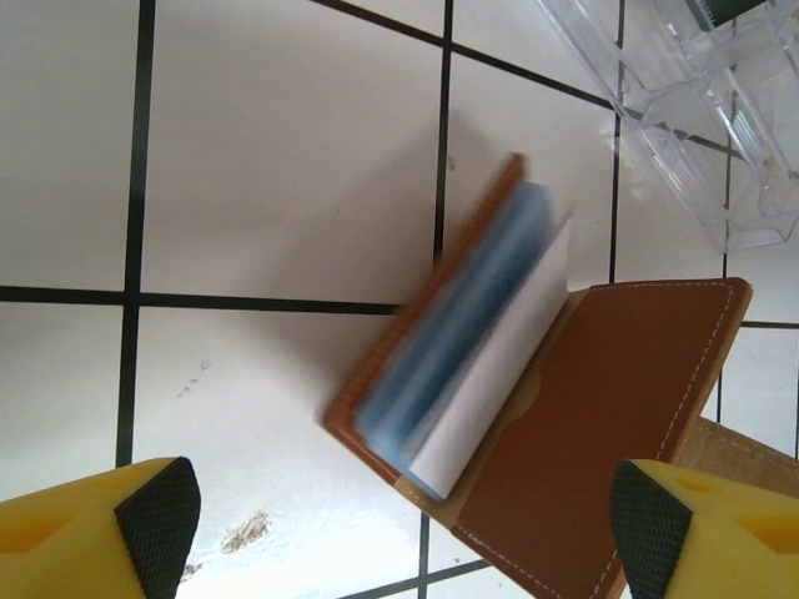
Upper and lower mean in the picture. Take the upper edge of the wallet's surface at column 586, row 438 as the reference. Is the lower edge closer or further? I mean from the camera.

Closer

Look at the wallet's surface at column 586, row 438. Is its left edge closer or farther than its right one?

Farther

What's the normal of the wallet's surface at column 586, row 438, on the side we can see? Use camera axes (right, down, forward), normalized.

(-0.64, -0.62, -0.45)

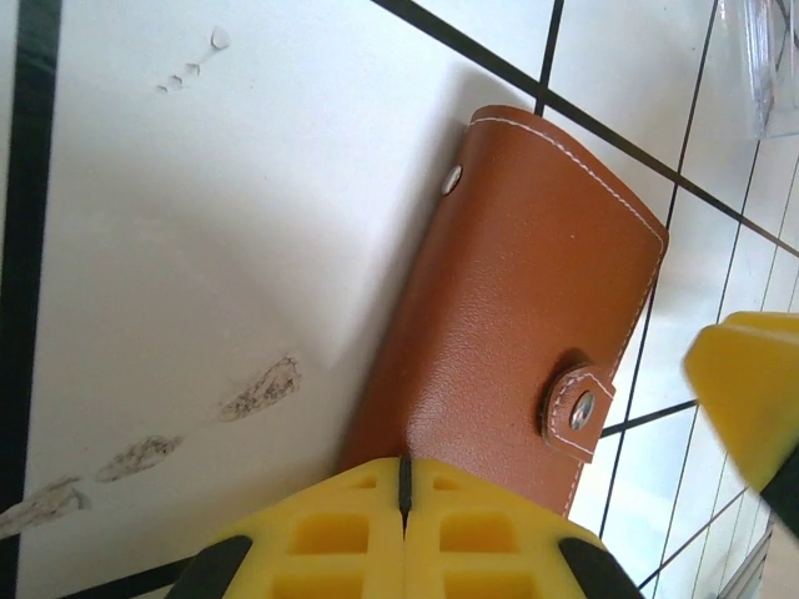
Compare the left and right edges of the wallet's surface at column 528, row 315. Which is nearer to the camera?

Left

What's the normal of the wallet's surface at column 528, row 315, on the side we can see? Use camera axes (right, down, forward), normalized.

(0.58, 0.19, -0.79)

